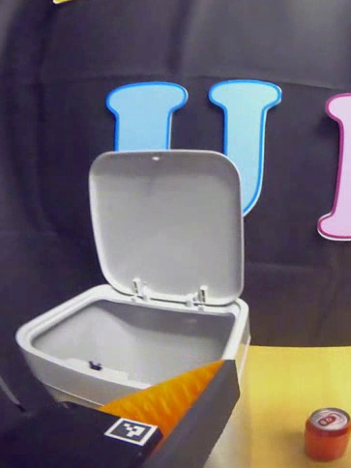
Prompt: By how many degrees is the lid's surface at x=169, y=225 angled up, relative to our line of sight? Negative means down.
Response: -22

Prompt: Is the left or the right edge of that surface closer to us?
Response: The right edge.

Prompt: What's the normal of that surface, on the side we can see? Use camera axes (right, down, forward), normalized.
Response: [-0.35, 0.38, -0.86]

